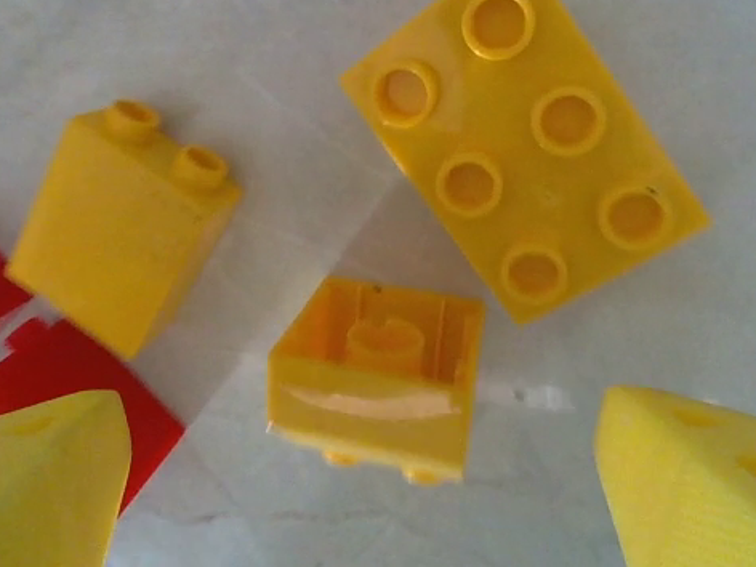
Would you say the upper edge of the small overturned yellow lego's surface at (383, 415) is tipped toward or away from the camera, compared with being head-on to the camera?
toward the camera
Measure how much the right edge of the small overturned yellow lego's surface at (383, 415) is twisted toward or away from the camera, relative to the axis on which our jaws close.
14 deg toward the camera
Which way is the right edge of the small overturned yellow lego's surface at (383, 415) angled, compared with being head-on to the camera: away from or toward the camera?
toward the camera
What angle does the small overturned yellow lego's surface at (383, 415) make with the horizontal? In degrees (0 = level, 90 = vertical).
5 deg
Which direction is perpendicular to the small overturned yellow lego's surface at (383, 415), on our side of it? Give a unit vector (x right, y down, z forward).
(-0.21, 0.32, -0.92)
